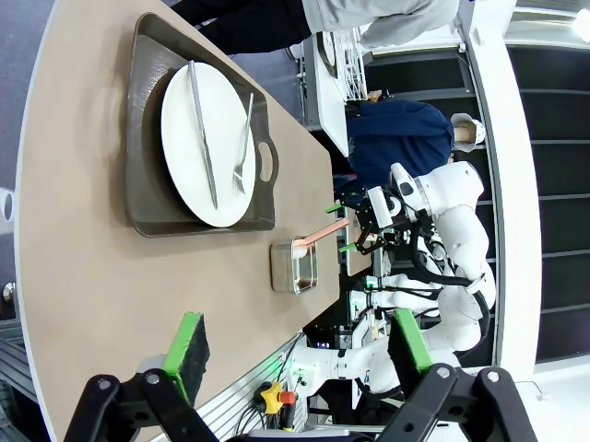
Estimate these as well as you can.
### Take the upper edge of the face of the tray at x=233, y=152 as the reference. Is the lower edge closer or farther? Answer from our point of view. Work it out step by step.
Normal (right, down, forward): [0.90, -0.07, -0.42]
Result: closer

